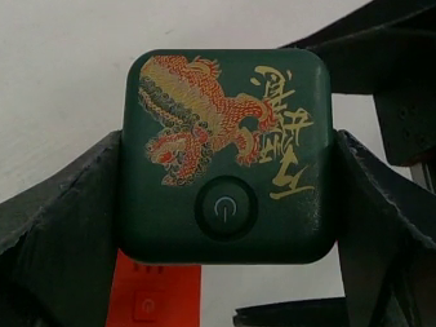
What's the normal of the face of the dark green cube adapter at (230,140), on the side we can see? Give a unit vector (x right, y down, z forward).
(-0.06, -0.10, -0.99)

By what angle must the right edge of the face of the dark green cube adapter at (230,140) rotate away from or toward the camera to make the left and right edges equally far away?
Turn it 2 degrees away from the camera.

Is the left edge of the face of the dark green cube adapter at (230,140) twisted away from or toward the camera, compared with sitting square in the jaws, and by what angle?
0 degrees.

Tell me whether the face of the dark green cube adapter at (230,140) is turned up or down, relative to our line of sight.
Up.

